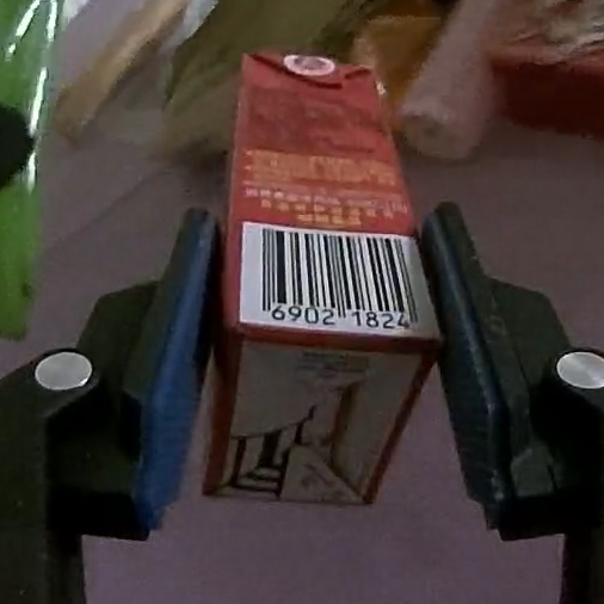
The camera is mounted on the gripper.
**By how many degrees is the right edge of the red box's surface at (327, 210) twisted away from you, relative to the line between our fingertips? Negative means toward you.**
5

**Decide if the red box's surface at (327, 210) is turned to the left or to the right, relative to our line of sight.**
To the right.

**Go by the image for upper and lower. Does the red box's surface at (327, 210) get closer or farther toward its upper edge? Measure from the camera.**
Farther.

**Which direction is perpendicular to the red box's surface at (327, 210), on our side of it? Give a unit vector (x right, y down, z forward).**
(0.09, -0.74, -0.67)

